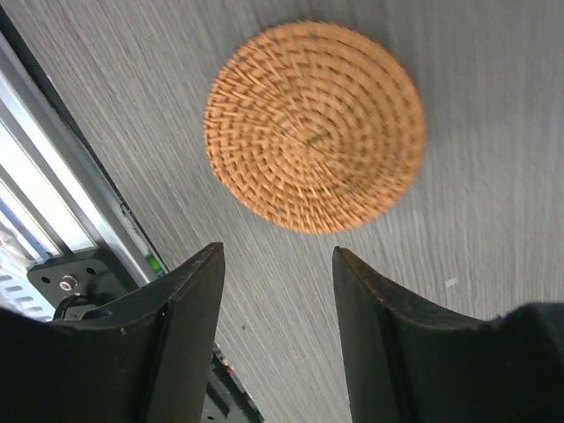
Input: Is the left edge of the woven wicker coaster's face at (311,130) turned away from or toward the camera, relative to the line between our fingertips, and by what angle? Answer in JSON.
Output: {"direction": "away", "degrees": 10}
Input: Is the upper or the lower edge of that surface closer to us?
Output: upper
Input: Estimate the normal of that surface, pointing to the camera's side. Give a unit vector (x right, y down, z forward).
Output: x=-0.17, y=0.51, z=-0.84
